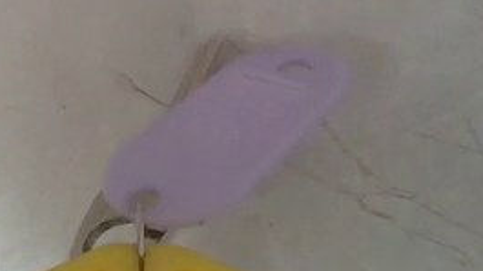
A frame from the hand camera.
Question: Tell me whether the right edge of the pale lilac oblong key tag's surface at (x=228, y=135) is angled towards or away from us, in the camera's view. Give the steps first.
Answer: Normal (right, down, forward): (0.17, 0.03, -0.98)
Result: Away

